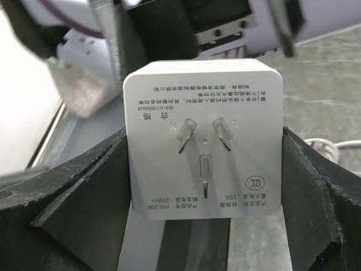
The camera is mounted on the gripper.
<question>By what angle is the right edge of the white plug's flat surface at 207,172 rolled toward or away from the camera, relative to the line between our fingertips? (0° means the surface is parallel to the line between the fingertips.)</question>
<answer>1° away</answer>
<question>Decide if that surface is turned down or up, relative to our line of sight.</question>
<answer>down</answer>
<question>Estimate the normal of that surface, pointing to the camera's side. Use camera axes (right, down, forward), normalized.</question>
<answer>(-0.10, 0.28, -0.96)</answer>
